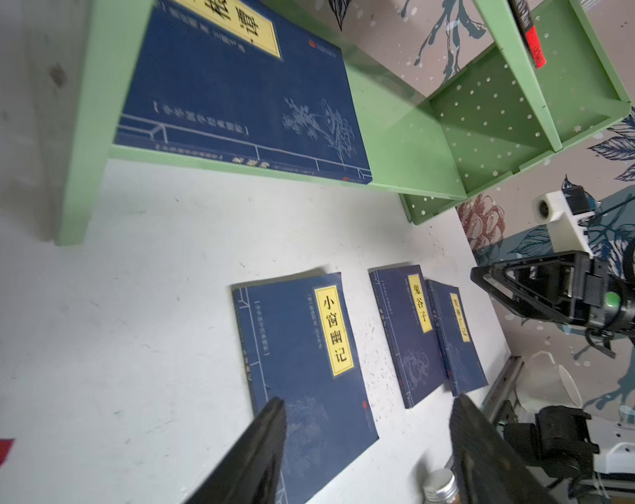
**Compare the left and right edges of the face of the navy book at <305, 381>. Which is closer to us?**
The left edge

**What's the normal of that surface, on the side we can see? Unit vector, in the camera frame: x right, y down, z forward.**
x=0.57, y=-0.34, z=-0.75

